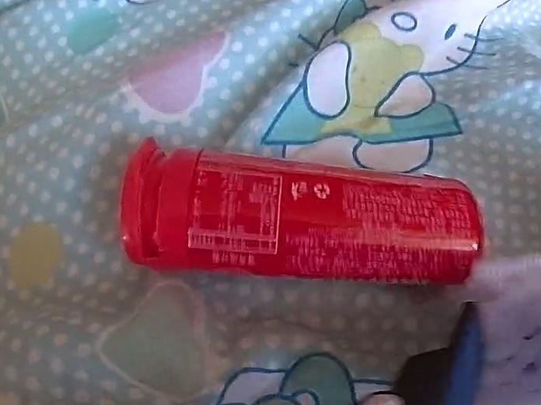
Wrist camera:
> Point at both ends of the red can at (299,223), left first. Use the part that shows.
(119,204) and (485,238)
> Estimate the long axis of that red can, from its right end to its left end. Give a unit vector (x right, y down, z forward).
(-1.00, -0.10, -0.02)
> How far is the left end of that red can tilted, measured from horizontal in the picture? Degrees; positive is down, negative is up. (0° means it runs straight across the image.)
-5
